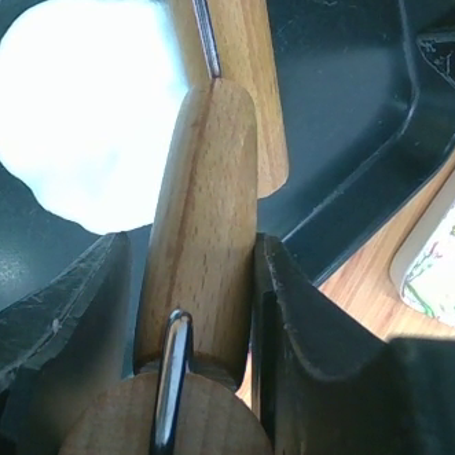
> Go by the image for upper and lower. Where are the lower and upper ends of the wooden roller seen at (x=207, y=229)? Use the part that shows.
(x=195, y=384) and (x=218, y=80)
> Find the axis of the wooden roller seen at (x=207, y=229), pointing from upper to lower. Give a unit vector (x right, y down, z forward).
x=-0.04, y=0.79, z=-0.62
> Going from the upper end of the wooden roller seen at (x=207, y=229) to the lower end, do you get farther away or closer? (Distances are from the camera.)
closer
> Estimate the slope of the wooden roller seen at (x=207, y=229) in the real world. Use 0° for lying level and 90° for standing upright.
50°
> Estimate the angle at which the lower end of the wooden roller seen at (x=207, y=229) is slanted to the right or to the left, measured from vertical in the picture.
4° left
